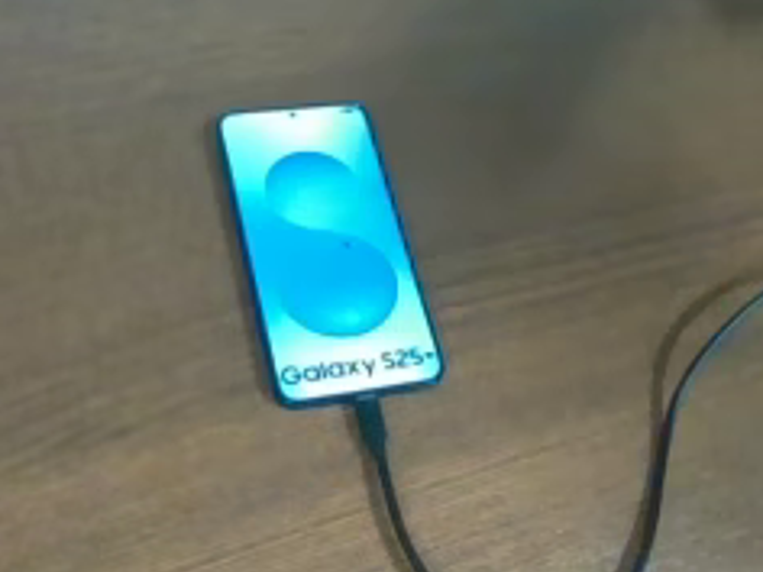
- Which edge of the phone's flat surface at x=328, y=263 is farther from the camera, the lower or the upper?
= upper
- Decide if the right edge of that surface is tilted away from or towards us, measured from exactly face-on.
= away
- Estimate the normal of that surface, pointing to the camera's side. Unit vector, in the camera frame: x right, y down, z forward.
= [0.18, -0.53, -0.83]
